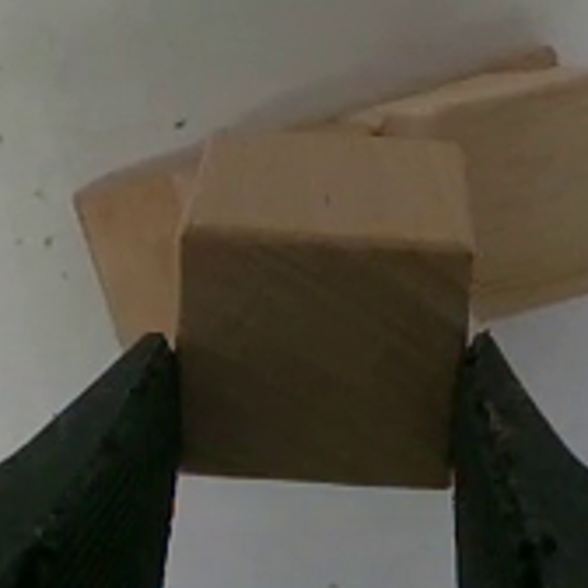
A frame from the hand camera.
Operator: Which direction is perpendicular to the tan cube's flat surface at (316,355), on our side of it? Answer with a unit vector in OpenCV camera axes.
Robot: (-0.07, 0.42, -0.90)
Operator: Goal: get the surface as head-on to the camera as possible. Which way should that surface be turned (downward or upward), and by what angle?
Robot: turn it 28° upward
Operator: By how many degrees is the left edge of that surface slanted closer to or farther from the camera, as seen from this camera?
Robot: 3° farther from the camera
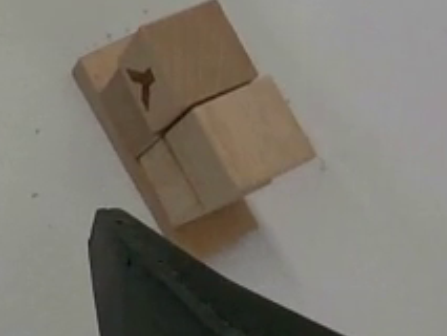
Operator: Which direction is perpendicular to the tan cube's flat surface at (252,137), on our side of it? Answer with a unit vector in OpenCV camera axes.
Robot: (0.35, -0.26, -0.90)
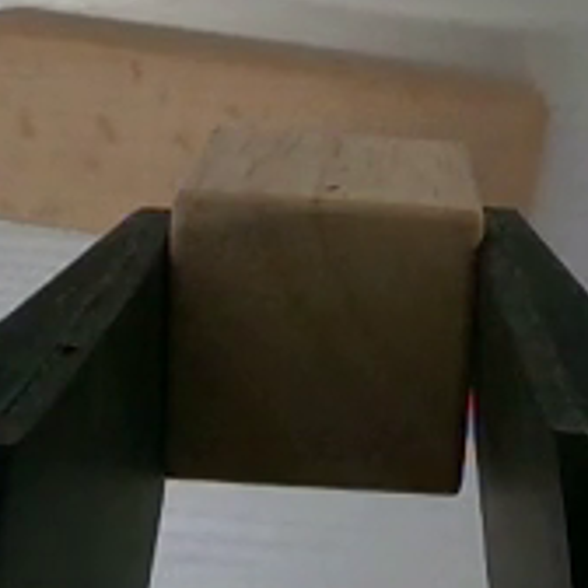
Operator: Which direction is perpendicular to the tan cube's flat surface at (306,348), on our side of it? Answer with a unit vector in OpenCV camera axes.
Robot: (-0.04, 0.38, -0.93)
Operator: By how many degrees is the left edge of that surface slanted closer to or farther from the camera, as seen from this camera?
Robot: 2° farther from the camera
